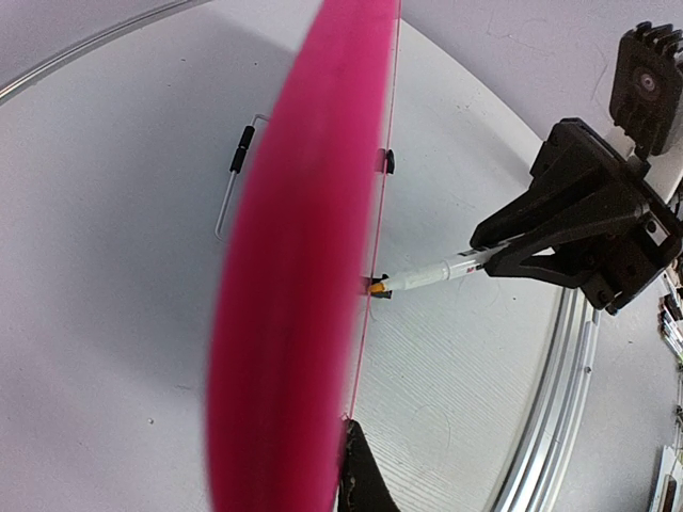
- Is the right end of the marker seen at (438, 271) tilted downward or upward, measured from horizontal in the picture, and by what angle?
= 17 deg up
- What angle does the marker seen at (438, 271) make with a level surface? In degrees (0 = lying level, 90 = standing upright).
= 20 deg
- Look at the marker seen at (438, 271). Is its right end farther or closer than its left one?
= farther
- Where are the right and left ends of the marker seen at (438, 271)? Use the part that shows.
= (507, 249) and (369, 292)
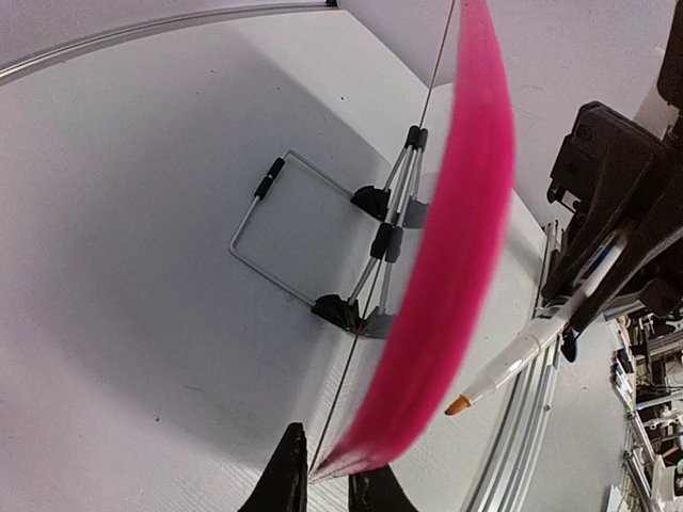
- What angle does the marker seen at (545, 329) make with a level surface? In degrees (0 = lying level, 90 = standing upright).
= 26 deg
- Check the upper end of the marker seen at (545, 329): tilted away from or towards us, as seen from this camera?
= away
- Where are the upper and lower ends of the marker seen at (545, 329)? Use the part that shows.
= (630, 229) and (448, 416)
